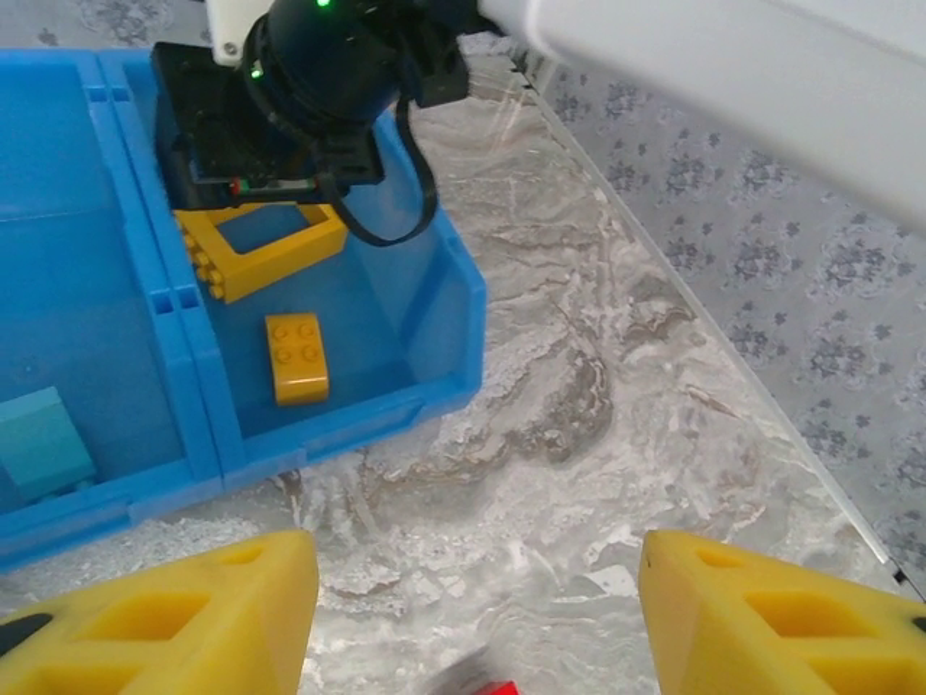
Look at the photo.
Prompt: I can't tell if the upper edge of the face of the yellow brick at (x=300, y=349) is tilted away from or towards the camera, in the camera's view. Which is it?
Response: away from the camera

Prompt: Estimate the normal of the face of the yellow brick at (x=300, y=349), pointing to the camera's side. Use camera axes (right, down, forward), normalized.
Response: (0.28, -0.52, -0.80)

